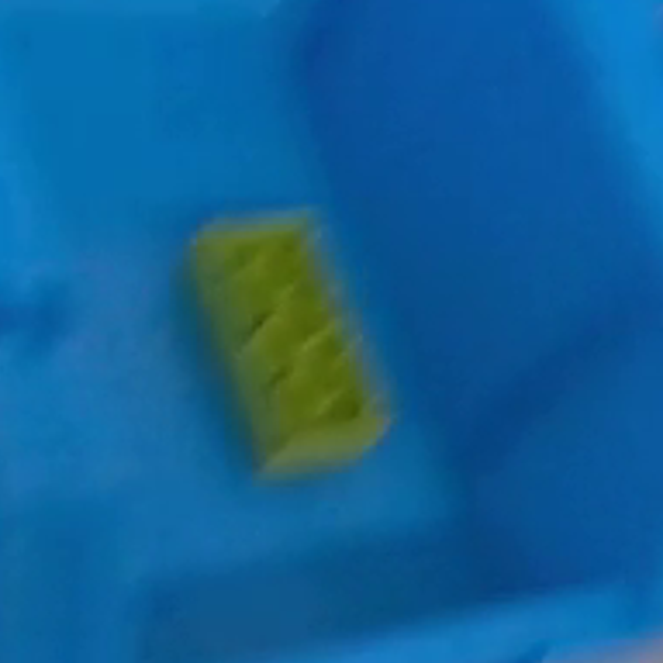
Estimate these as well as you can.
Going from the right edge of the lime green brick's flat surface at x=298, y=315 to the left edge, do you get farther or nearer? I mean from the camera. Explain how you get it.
Normal (right, down, forward): (0.30, -0.45, -0.84)
Result: nearer
